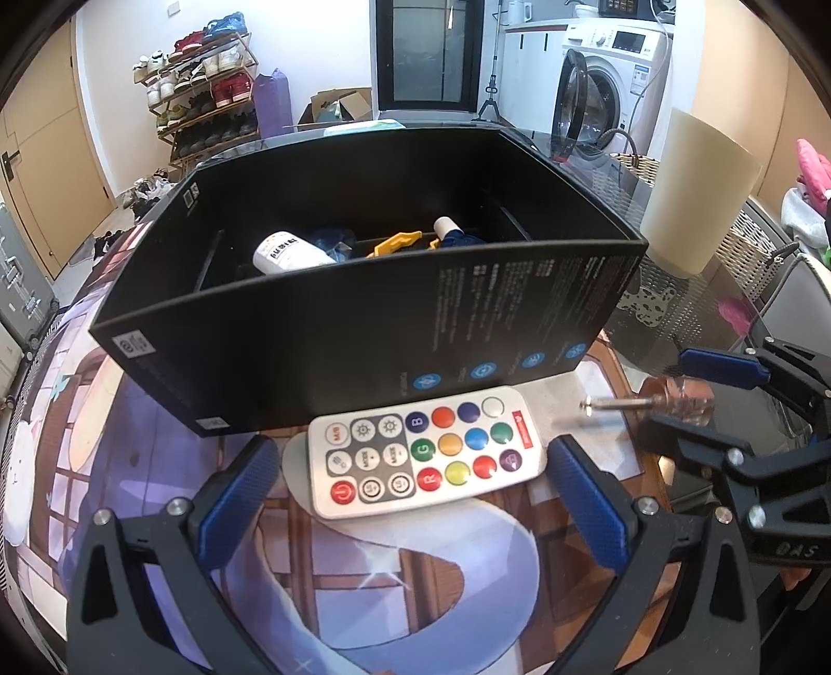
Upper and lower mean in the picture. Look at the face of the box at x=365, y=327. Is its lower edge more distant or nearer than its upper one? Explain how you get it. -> Normal (right, down, forward): x=0.22, y=0.76, z=-0.61
Result: More distant.
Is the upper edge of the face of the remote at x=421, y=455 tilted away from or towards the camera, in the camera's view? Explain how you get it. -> Normal (right, down, forward): x=0.02, y=-0.61, z=-0.80
Result: Away.
